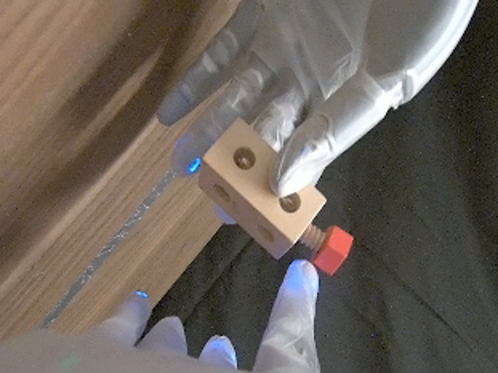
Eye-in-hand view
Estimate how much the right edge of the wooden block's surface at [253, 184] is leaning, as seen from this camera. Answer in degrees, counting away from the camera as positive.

14

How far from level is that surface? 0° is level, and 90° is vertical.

84°

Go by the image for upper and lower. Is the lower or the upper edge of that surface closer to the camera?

The lower edge

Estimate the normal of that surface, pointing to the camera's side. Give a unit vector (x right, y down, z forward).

[0.21, -0.46, -0.86]

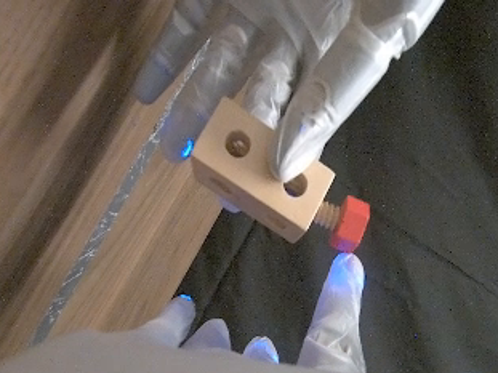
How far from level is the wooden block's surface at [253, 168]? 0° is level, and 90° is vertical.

81°

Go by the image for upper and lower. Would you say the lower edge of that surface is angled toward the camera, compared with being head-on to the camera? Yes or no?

Yes

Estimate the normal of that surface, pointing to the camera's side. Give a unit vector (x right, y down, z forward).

[0.09, -0.31, -0.95]

